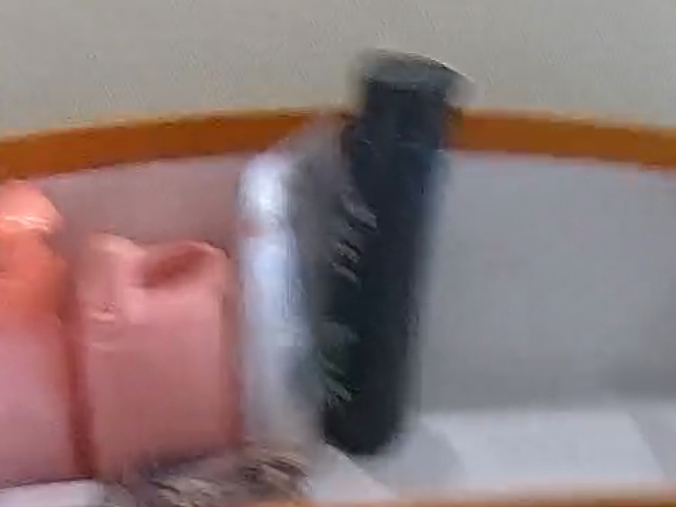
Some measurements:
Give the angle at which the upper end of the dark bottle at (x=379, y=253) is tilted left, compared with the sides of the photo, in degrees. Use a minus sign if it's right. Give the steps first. Ends: upper (x=414, y=55); lower (x=361, y=454)
Result: -8
